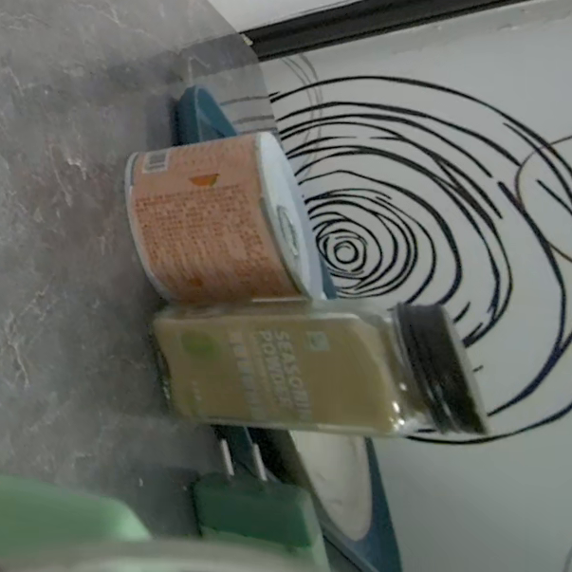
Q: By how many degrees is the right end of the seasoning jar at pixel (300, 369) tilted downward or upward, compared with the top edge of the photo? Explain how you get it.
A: Ends: right (474, 378); left (159, 362)
Result: Down by 3 deg.
